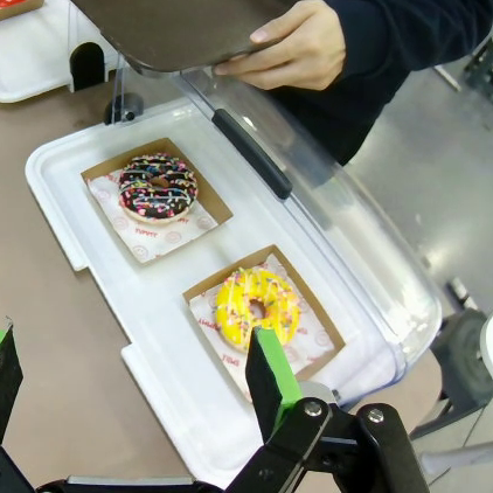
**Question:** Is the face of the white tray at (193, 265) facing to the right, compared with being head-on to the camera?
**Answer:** yep

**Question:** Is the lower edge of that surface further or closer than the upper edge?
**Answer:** closer

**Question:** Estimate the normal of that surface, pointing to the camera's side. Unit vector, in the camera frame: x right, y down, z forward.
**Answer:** [0.31, -0.46, -0.83]

